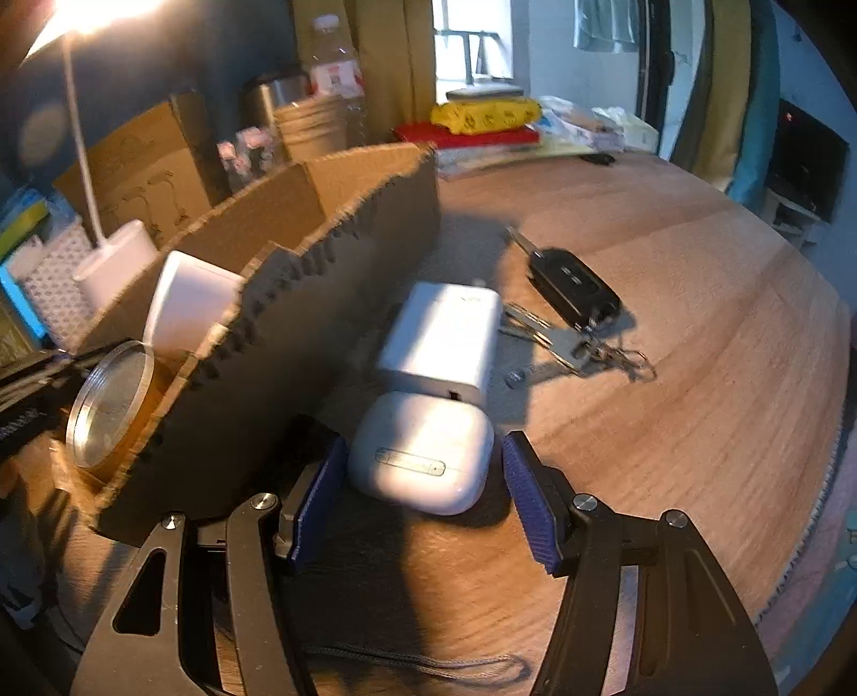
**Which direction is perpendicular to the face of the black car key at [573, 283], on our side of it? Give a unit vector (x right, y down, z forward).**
x=-0.12, y=-0.65, z=-0.75

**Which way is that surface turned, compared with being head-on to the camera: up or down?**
up

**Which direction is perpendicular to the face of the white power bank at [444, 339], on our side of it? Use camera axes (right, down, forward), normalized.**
x=-0.07, y=-0.64, z=-0.76

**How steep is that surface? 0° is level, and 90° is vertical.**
1°

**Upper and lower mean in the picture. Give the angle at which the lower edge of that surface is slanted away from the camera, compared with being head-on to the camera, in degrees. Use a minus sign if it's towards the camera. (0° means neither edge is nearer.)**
-42

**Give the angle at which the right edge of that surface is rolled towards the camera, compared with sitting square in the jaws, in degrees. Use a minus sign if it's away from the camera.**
5

